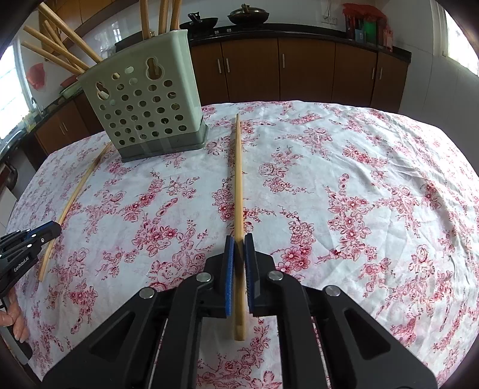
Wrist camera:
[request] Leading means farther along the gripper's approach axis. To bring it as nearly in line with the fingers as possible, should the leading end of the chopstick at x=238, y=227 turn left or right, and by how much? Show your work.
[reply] Ends: upper x=238, y=113; lower x=239, y=340
Axis, lower to upper (right, down, forward): [-0.01, -0.77, 0.63]
Fingers: [0.00, -0.26, 0.97]
Result: Turn it right by 1 deg.
